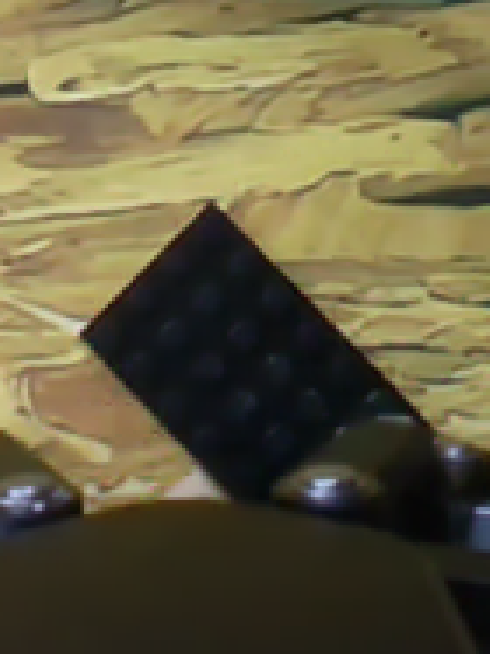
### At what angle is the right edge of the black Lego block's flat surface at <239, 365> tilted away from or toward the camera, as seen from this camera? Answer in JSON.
{"direction": "away", "degrees": 5}

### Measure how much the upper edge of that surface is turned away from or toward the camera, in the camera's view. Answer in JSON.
{"direction": "none", "degrees": 0}

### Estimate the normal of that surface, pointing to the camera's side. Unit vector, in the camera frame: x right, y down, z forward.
(0.09, -0.02, -1.00)

